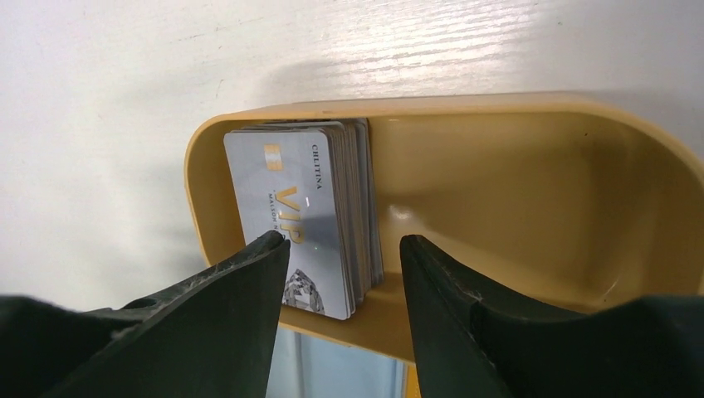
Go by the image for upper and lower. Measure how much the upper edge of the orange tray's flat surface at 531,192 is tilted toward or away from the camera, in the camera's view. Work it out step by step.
Normal (right, down, forward): (-0.46, 0.34, -0.82)
Result: toward the camera by 19°
